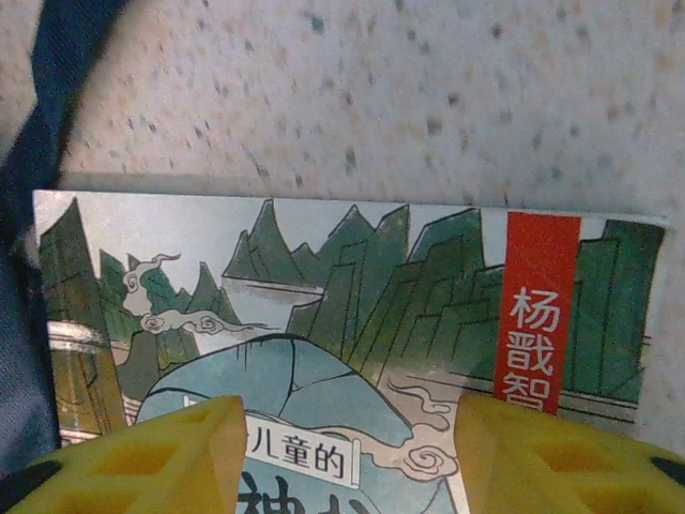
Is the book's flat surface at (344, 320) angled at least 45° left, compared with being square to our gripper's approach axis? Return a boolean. false
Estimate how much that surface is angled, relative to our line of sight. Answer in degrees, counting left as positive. 23
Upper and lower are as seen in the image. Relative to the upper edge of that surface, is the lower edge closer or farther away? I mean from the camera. farther away
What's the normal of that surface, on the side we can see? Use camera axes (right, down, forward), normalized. (-0.38, 0.15, -0.91)
